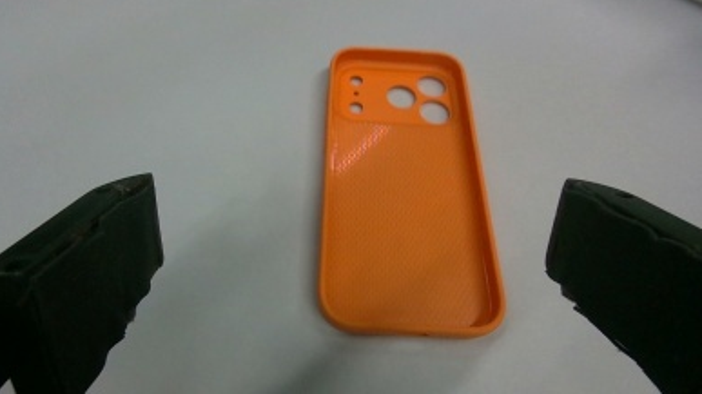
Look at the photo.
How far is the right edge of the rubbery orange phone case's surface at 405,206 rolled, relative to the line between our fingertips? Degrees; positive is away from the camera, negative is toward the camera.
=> 2
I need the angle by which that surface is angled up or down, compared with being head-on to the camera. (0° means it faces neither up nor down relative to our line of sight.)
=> Up by 28°.
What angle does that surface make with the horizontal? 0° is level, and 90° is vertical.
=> 1°.
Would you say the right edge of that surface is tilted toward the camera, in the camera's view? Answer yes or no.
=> No.
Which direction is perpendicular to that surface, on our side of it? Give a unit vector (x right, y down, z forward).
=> [0.11, -0.47, -0.87]
